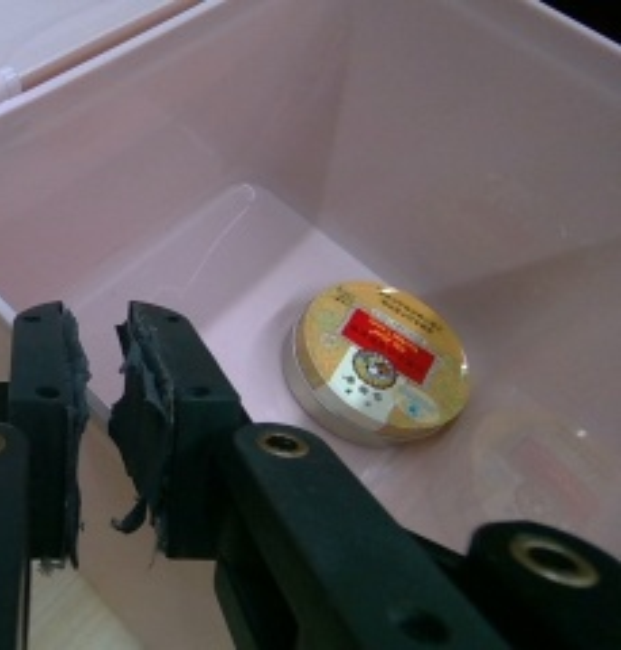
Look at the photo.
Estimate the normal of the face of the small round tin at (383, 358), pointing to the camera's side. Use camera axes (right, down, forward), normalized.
(0.41, -0.50, -0.77)
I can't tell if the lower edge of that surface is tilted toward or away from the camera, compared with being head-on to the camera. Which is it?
Toward
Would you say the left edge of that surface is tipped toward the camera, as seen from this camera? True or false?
True
